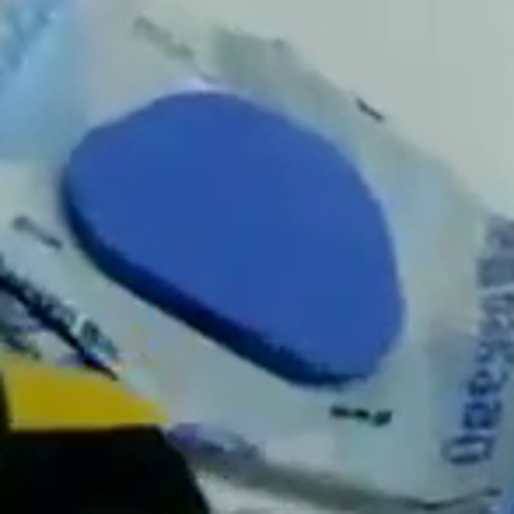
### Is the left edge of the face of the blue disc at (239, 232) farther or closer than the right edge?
Closer.

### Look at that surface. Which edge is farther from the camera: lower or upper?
Upper.

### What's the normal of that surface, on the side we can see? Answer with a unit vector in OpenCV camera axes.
x=0.41, y=-0.45, z=-0.80

